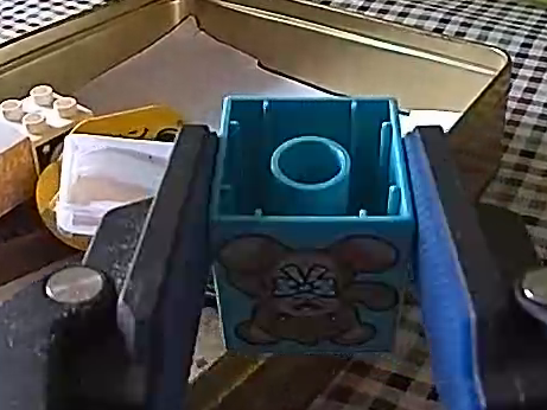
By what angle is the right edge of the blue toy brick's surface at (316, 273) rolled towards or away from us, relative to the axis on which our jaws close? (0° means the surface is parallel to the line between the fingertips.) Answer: towards by 4 deg
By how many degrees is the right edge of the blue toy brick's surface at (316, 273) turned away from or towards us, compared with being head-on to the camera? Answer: towards by 4 deg
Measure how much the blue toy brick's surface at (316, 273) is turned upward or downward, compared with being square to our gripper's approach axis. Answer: down by 10 deg
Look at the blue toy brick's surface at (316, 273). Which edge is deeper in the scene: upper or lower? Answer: lower
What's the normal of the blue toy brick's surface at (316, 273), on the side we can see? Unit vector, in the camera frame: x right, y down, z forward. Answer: (-0.10, 0.69, -0.72)
